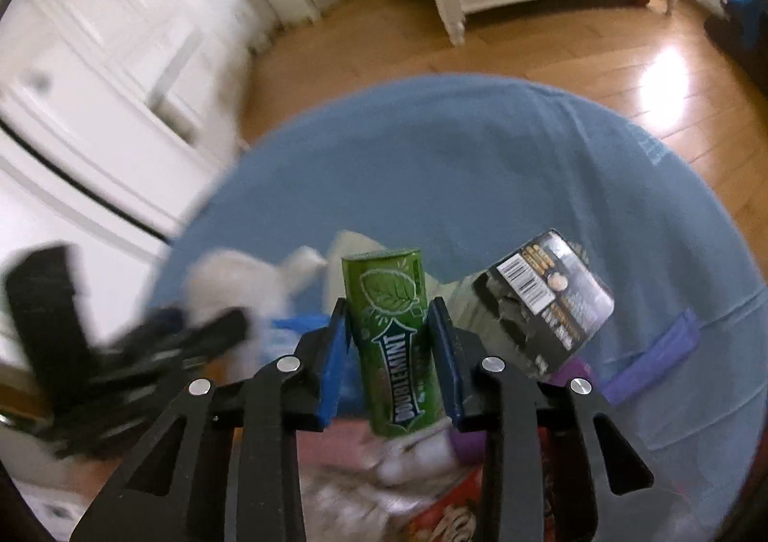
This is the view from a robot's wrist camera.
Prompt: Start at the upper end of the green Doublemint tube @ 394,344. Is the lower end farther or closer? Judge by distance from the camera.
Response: Farther

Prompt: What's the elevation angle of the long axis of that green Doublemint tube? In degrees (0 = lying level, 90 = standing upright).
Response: 29 degrees

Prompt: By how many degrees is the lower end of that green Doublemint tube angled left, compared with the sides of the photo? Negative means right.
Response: -8

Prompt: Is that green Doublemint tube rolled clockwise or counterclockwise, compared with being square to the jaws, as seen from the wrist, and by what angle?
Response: Counterclockwise by 8 degrees

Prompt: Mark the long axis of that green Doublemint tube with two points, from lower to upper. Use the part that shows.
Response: 407,436 and 381,250

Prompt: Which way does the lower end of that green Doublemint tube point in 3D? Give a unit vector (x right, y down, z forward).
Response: [0.13, 0.97, 0.21]

